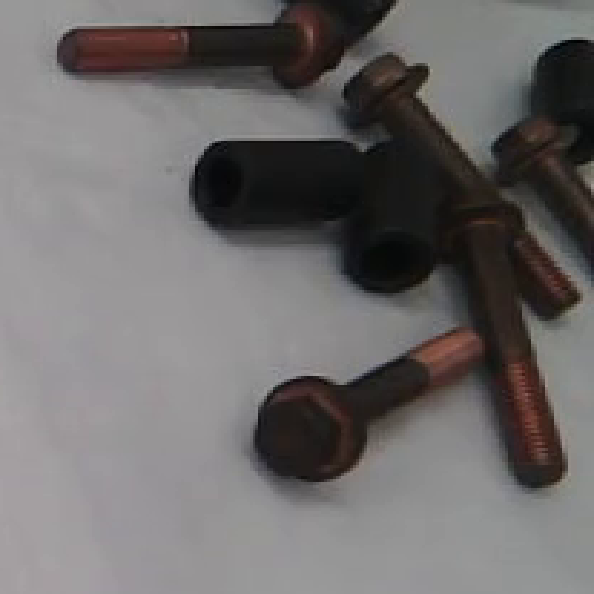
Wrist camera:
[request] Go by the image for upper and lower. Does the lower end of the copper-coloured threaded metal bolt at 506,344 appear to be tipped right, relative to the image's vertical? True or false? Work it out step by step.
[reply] Ends: lower 543,487; upper 470,203
Result: True.
